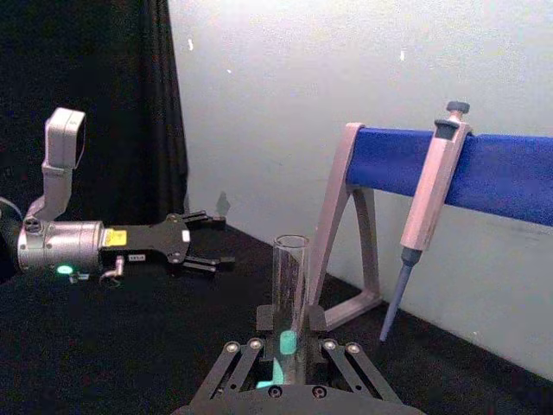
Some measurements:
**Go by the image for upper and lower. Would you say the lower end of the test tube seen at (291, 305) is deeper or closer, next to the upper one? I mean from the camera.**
Deeper

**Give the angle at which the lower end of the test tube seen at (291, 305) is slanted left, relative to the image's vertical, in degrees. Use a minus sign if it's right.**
1

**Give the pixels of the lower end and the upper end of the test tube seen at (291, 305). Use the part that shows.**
(290, 383) and (291, 235)

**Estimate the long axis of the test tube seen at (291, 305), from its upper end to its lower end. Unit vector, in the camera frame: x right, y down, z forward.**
(0.00, 0.99, 0.14)

